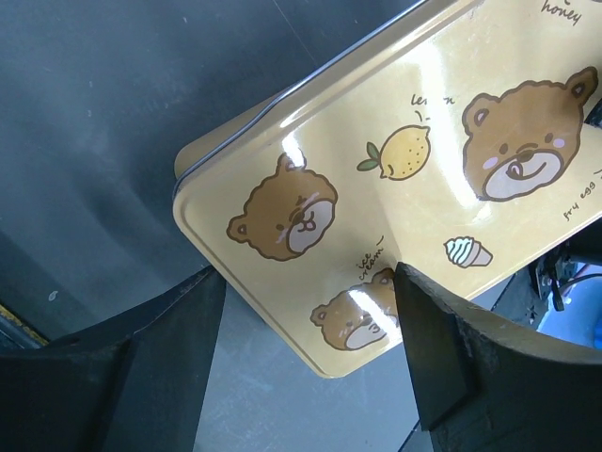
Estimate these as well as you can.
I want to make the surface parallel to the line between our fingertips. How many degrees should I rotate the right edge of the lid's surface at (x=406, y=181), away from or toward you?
Turn it toward me by 12 deg.

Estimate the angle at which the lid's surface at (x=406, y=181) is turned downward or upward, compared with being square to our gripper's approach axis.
Upward by 24 deg.

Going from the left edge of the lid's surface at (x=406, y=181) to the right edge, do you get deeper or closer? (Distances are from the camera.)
Deeper.

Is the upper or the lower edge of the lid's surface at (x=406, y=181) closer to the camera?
The upper edge.

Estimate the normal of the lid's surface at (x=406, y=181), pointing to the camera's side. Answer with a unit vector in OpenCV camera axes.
x=0.19, y=0.43, z=-0.89

